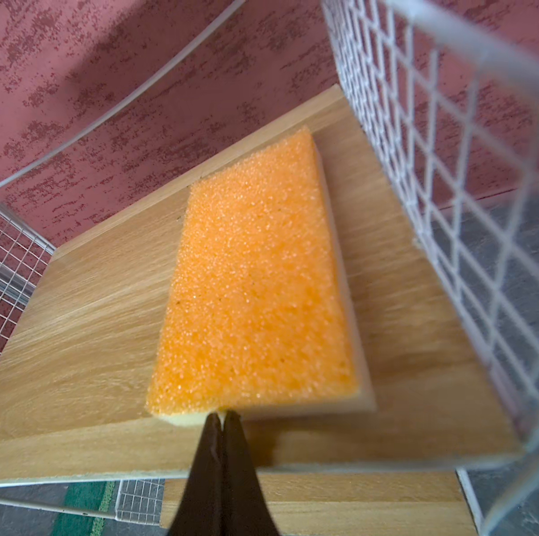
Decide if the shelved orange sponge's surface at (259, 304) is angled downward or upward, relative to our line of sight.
up
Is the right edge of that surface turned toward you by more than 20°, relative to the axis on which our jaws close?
yes
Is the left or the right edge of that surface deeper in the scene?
left
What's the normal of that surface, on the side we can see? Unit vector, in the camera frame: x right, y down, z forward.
x=-0.40, y=-0.54, z=-0.74
